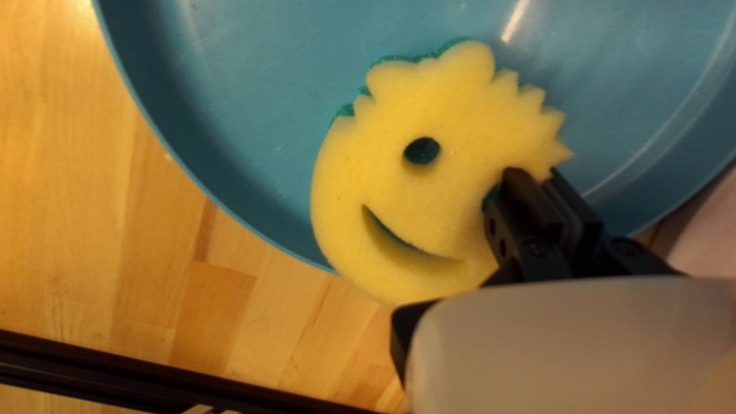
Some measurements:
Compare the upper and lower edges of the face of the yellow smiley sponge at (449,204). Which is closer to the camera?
upper
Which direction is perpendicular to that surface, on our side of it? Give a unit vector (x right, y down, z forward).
(-0.05, 0.36, -0.93)
